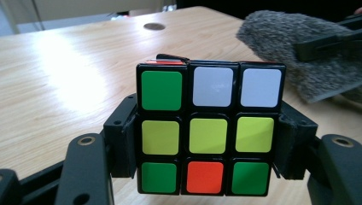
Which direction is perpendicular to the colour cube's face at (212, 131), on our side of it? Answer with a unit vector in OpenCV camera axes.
(-0.03, 0.19, -0.98)
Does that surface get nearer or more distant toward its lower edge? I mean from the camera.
more distant
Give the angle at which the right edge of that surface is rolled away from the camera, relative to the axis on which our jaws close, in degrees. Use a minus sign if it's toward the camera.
-2
